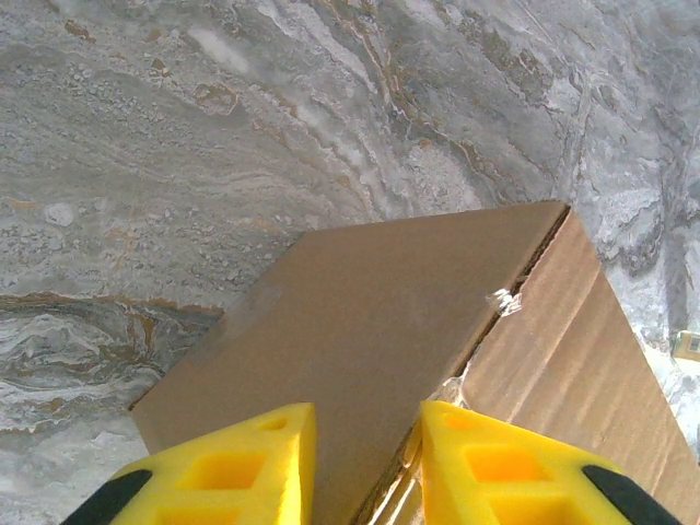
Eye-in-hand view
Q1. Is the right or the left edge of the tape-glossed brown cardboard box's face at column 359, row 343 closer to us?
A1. the right edge

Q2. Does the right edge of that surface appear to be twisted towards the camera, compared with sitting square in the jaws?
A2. yes

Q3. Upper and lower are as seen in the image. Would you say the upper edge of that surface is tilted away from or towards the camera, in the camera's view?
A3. away from the camera

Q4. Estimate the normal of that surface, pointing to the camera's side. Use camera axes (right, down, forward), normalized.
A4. [-0.57, -0.74, -0.36]

